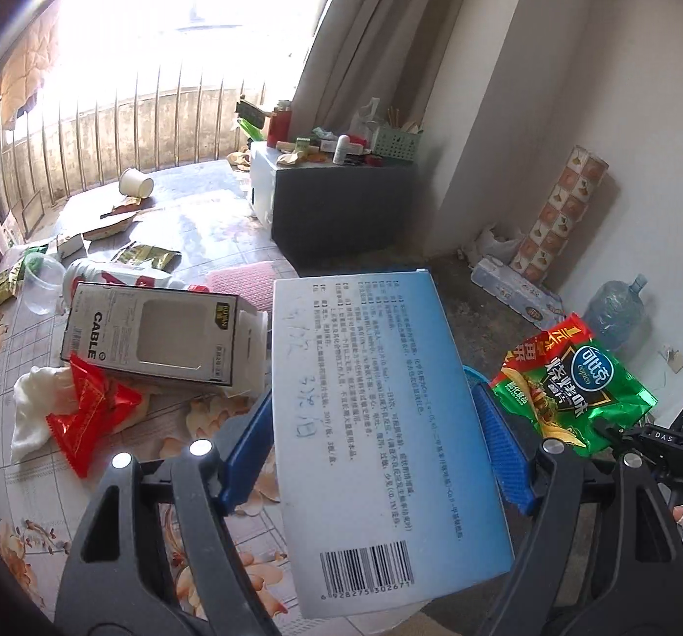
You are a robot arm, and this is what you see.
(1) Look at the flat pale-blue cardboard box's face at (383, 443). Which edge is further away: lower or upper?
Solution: upper
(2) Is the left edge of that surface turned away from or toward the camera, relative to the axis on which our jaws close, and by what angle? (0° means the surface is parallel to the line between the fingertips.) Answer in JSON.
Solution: {"direction": "toward", "degrees": 6}
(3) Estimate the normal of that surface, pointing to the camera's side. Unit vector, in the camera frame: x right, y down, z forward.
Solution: x=0.02, y=-0.60, z=-0.80
